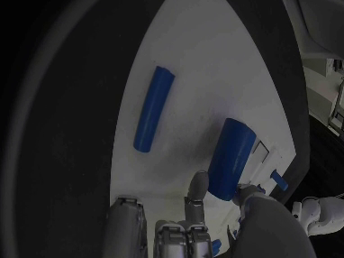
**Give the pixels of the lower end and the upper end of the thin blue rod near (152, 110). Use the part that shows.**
(140, 151) and (168, 70)

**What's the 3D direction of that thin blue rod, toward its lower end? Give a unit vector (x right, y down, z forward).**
[-0.41, 0.89, 0.20]

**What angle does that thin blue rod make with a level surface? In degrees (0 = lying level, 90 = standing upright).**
2°

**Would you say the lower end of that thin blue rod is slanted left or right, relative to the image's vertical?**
Left

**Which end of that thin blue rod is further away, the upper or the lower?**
The lower end

